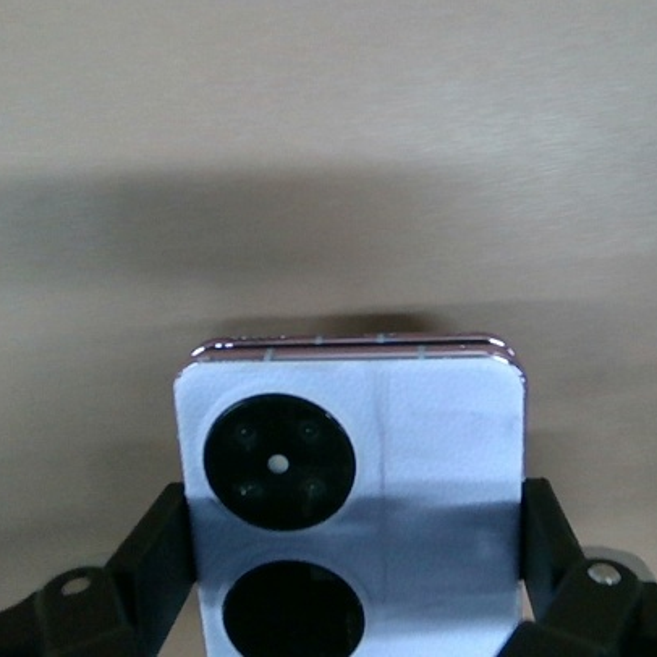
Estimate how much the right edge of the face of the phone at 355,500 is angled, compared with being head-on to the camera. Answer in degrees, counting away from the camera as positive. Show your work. Normal (right, down, forward): x=-0.07, y=0.30, z=-0.95
Result: -2
